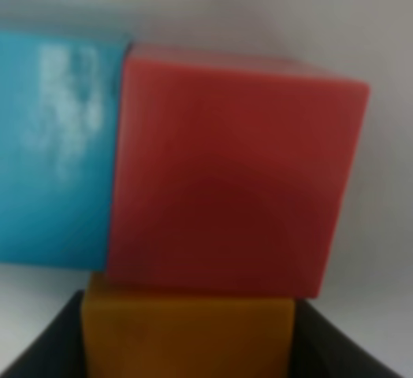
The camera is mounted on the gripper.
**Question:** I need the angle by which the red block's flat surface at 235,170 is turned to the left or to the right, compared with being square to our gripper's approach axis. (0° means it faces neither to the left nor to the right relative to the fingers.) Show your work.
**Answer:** Normal (right, down, forward): (0.10, 0.33, -0.94)
Fingers: (-0.11, -0.38, 0.92)
Result: Left by 1 degree.

